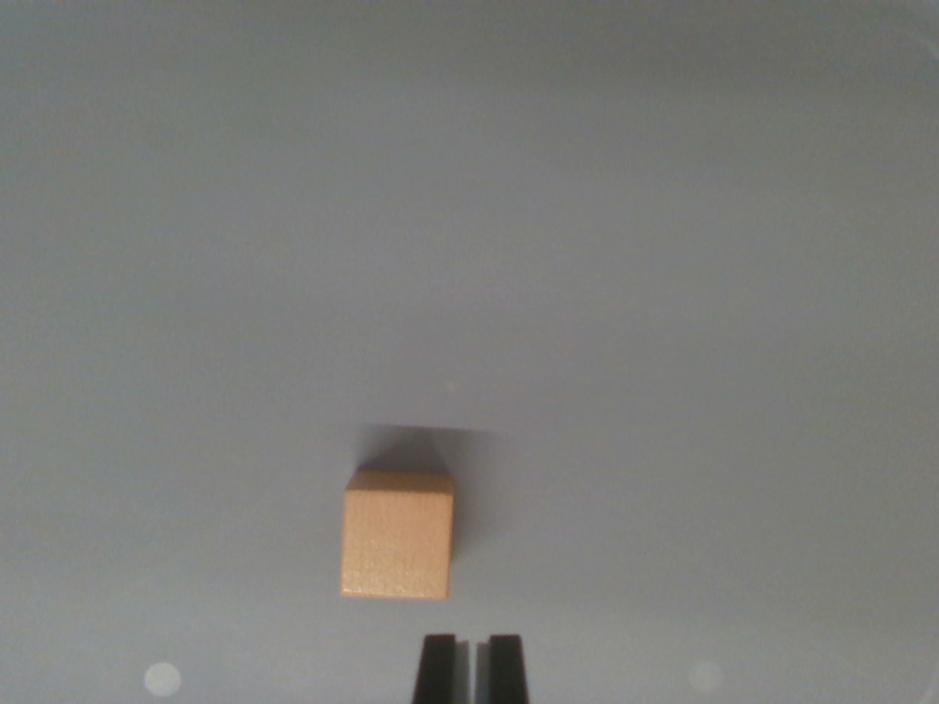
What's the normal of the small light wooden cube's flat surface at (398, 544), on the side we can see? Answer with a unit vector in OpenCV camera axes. x=0.00, y=0.06, z=-1.00
